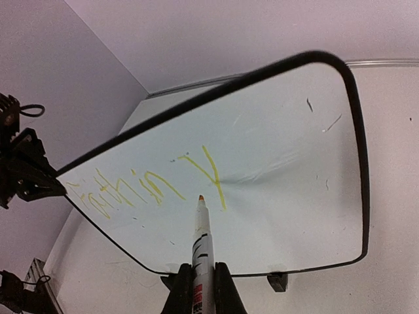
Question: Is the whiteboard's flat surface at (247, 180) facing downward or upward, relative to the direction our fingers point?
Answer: down

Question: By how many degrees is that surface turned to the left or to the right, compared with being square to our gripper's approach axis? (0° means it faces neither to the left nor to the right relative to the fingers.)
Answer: 14 degrees left

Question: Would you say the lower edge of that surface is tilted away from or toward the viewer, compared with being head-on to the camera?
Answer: away

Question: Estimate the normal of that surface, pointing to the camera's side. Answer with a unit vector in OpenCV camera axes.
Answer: (-0.22, 0.60, -0.77)

